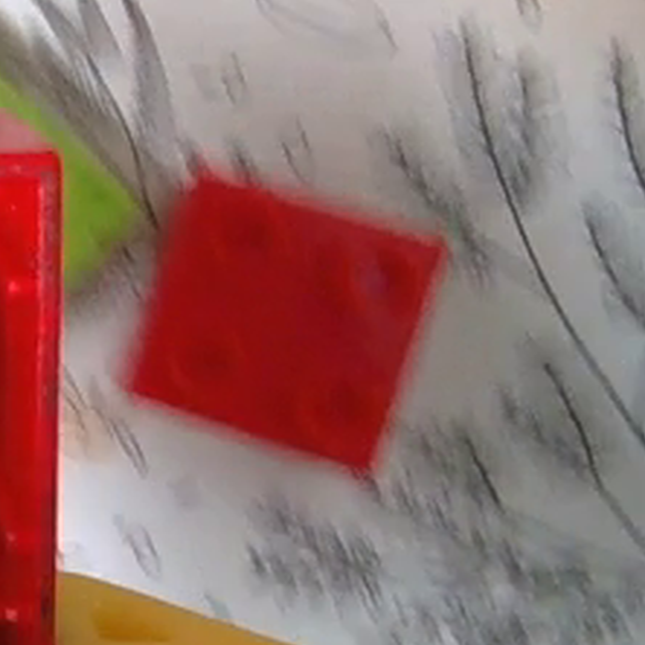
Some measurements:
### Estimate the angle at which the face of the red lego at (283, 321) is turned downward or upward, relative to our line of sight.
upward by 2 degrees

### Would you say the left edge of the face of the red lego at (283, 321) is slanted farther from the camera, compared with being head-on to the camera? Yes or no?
no

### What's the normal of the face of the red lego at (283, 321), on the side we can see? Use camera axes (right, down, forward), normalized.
(0.22, -0.03, -0.97)

